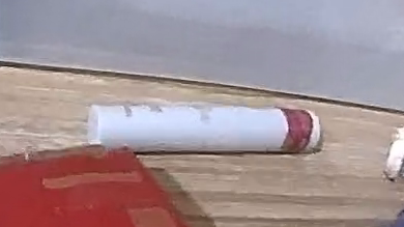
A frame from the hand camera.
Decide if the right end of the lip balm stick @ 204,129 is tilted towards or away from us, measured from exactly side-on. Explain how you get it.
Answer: Ends: right 320,132; left 88,127
Axis, left to right (right, down, forward): [0.90, 0.03, 0.43]
Result: away
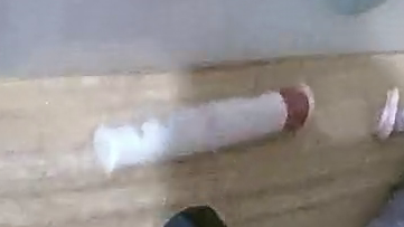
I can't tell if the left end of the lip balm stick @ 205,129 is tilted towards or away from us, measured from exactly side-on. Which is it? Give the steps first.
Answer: Ends: left 95,153; right 313,103
Axis, right to left (right, down, forward): [-0.83, 0.16, -0.54]
Result: towards
